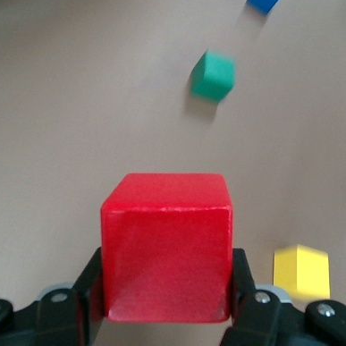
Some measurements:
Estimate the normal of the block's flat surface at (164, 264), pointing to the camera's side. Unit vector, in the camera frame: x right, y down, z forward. [-0.05, 0.21, -0.98]
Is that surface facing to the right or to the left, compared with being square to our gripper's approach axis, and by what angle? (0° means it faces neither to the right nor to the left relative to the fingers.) 0 degrees
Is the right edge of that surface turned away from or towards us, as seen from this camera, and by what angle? towards by 4 degrees
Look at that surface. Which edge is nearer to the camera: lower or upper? upper
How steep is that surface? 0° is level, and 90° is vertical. 42 degrees
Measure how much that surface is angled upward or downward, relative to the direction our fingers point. down by 1 degree
